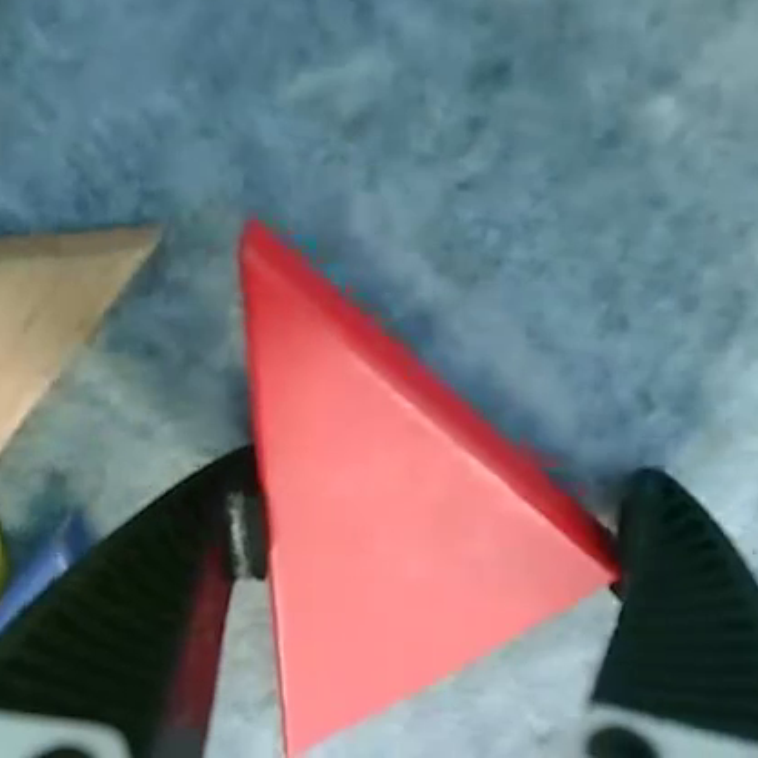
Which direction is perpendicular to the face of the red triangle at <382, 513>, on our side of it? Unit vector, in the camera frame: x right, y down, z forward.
(-0.10, 0.51, -0.85)
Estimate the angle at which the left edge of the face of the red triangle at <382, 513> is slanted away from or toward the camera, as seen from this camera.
Away by 7 degrees
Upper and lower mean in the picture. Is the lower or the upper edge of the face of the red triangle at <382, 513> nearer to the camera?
Upper
